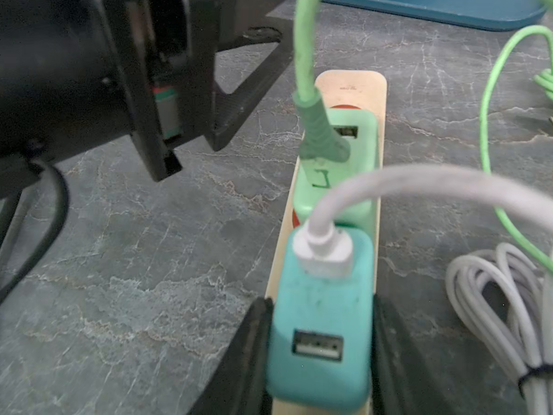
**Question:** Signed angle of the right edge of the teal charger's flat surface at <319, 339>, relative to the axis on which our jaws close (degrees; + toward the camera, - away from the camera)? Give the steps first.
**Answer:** Normal (right, down, forward): (-0.24, -0.21, -0.95)
Line between the fingertips: (0.99, 0.02, -0.14)
Result: 6

